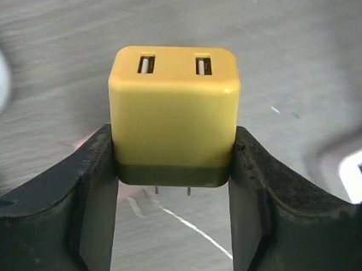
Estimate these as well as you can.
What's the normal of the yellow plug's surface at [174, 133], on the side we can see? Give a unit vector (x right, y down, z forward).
(-0.03, 0.56, -0.83)

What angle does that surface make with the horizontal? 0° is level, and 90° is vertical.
30°

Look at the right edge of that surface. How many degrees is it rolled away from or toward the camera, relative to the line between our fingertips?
2° toward

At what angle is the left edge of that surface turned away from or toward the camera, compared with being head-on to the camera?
3° away

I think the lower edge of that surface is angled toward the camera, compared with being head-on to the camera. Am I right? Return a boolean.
false

